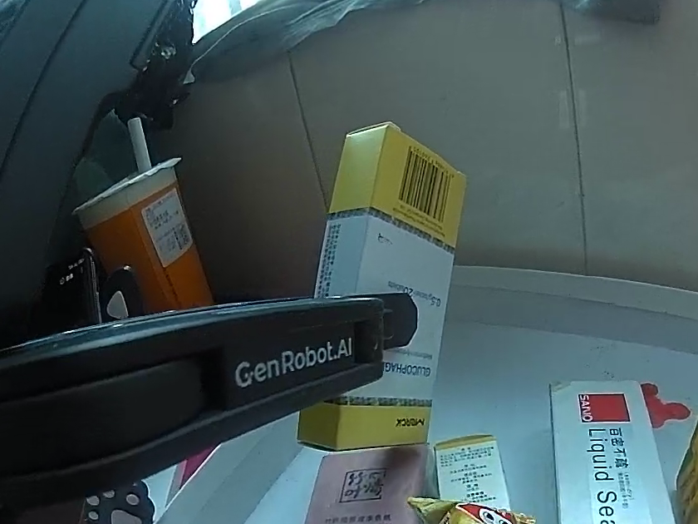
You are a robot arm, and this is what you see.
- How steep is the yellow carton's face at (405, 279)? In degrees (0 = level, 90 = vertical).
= 83 degrees.
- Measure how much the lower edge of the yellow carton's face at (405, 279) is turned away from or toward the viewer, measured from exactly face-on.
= 1 degree toward.
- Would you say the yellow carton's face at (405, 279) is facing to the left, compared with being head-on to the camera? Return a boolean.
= False
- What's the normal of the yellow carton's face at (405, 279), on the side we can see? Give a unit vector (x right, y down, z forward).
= (0.67, -0.05, -0.74)
